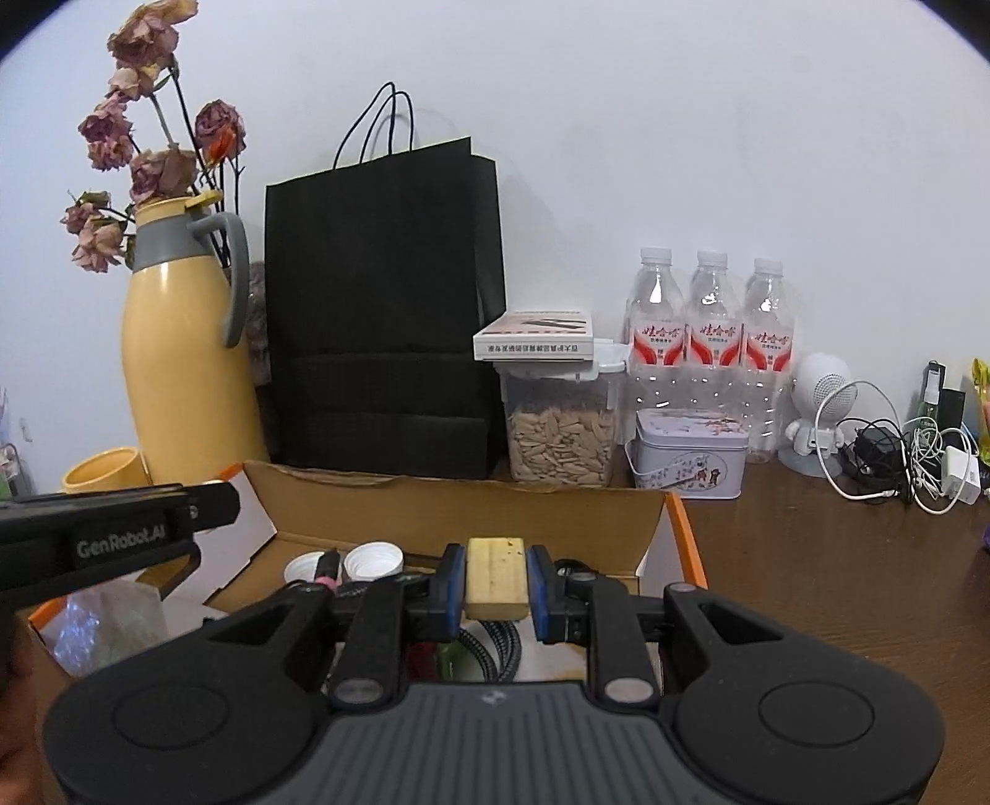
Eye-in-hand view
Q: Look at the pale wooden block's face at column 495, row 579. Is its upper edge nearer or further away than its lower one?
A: further away
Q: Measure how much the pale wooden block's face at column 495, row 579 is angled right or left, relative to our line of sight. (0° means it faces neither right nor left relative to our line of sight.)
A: 0°
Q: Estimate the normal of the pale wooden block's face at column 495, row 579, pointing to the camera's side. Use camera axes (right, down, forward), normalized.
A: (0.00, -0.87, -0.50)
